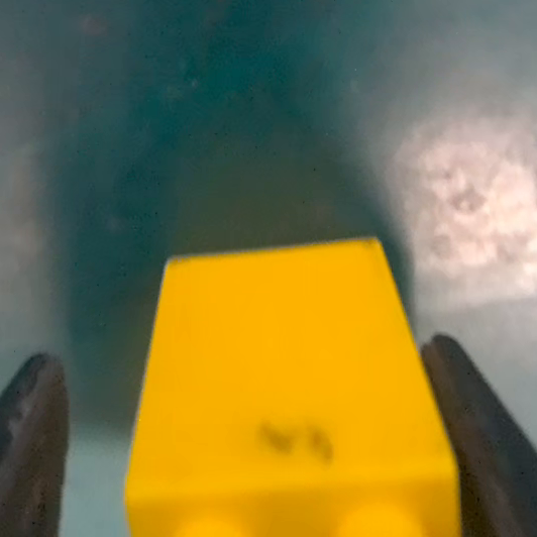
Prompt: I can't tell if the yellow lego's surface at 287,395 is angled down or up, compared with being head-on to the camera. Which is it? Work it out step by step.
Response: Normal (right, down, forward): [-0.08, -0.80, -0.60]
Result: up

